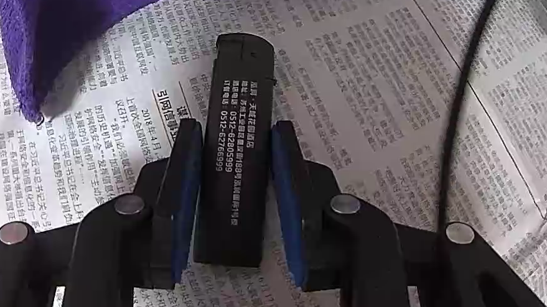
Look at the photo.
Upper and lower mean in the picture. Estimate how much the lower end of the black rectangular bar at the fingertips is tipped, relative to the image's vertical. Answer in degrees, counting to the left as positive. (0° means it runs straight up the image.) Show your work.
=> Ends: lower <227, 267>; upper <247, 33>
Result: 5
